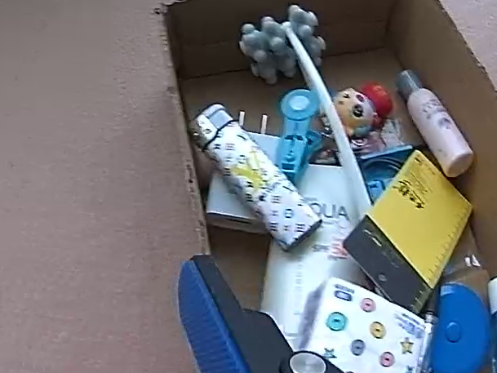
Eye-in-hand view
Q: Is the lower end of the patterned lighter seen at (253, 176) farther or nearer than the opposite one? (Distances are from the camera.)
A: Nearer
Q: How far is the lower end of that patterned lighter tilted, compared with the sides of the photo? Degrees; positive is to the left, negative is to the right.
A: -38
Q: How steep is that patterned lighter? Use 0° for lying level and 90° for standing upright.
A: 2 degrees
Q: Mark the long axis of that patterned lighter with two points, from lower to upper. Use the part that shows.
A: (302, 240) and (201, 112)
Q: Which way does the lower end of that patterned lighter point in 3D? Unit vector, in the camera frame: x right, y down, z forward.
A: (0.59, 0.75, -0.30)
